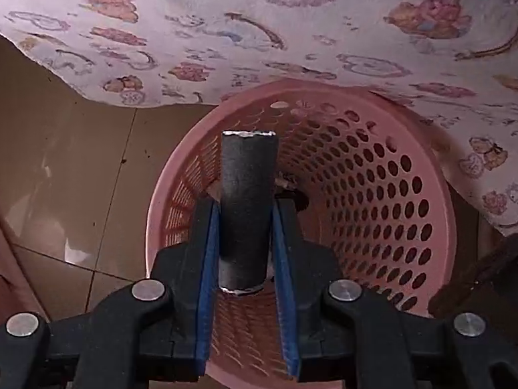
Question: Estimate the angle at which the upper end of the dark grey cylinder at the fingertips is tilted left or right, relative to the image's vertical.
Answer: 4 degrees right.

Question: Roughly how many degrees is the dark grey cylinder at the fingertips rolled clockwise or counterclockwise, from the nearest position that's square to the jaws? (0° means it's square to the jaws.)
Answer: 4 degrees clockwise.

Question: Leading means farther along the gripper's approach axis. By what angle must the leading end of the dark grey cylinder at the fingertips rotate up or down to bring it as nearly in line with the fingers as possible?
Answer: Turn it 74 degrees down.

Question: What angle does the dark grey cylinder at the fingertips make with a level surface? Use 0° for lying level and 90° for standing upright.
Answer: 14 degrees.

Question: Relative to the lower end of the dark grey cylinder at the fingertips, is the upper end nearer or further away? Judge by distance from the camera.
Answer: Nearer.

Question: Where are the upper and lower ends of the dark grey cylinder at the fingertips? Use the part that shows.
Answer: <250, 131> and <239, 294>

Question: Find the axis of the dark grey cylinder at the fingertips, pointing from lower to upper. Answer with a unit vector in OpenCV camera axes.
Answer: x=0.07, y=-0.98, z=-0.20

